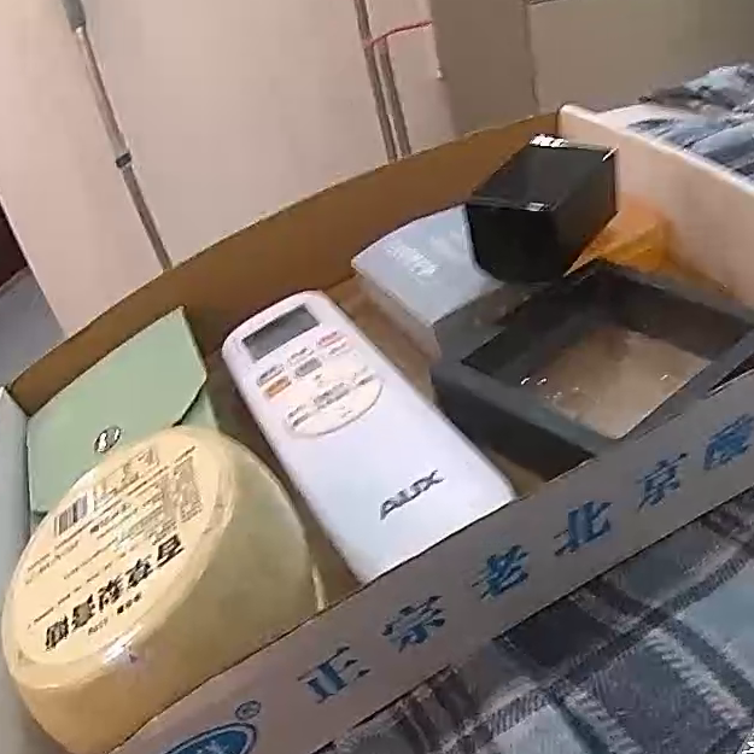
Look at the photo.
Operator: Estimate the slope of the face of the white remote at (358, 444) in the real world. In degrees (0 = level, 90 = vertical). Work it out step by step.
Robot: Normal (right, down, forward): [-0.29, -0.77, -0.57]
Up: [-0.31, -0.79, -0.53]
Result: 2°
